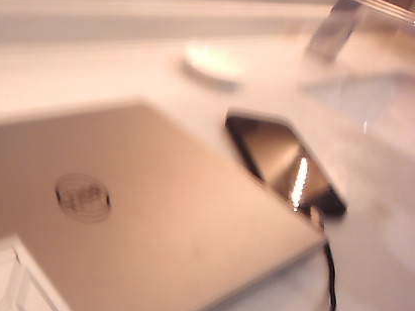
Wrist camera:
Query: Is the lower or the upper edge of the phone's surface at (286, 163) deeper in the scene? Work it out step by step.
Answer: Normal (right, down, forward): (0.35, -0.81, -0.48)
Result: the upper edge
